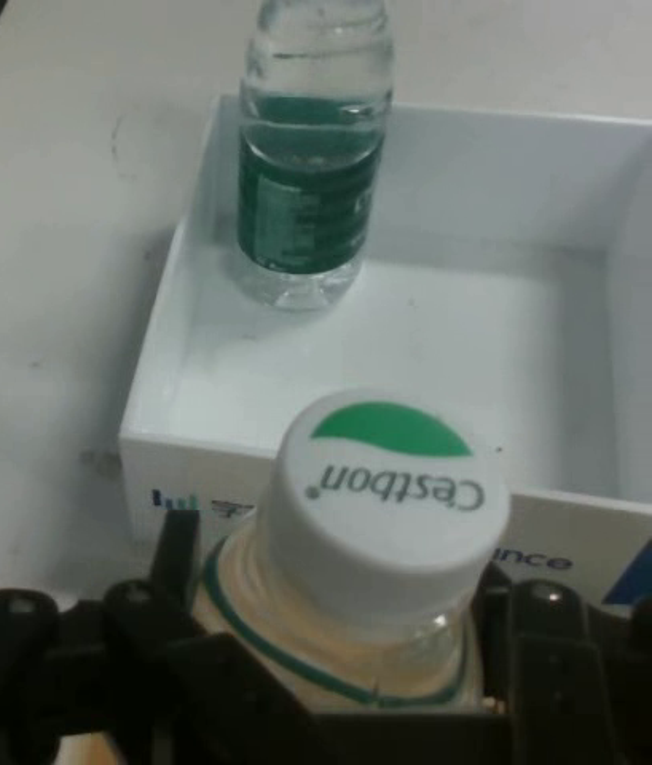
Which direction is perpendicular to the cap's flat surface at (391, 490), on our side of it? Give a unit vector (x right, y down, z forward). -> x=0.15, y=-0.75, z=-0.64
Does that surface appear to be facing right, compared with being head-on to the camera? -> Yes.
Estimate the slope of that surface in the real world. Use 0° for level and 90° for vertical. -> 13 degrees.
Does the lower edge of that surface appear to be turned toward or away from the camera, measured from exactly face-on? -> Toward.
